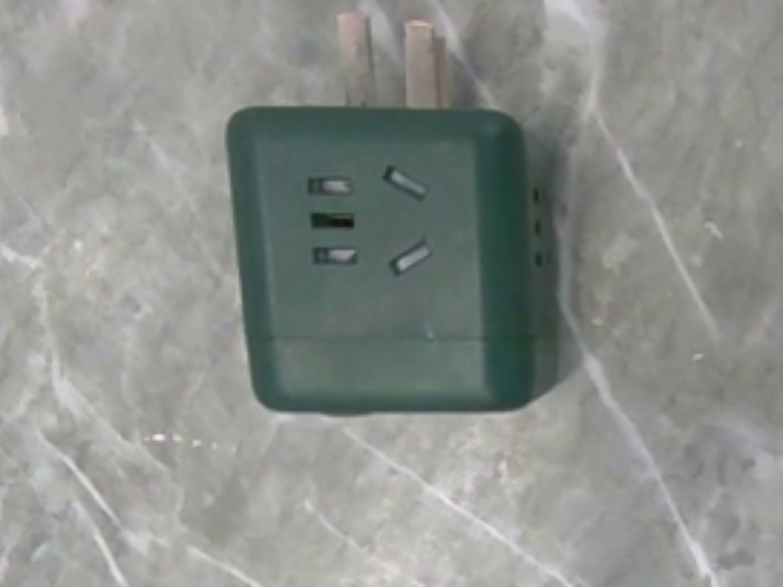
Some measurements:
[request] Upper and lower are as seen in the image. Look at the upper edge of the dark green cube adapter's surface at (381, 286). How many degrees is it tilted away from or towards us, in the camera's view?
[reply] 1 deg away.
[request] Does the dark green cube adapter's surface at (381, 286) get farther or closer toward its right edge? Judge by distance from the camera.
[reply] Closer.
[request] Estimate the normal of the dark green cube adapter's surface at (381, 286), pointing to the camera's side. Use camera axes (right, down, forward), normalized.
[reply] x=-0.23, y=-0.02, z=-0.97
